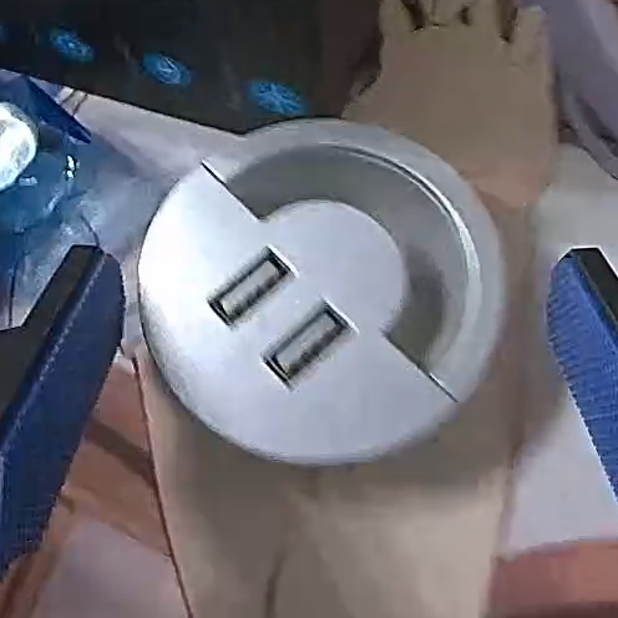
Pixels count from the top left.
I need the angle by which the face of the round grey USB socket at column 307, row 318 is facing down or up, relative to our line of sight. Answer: up by 23 deg
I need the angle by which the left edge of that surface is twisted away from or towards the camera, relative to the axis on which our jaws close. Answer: towards by 1 deg
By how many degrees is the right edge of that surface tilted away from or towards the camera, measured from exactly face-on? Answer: towards by 1 deg
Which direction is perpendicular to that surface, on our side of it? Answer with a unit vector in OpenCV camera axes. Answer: x=-0.01, y=-0.40, z=-0.92
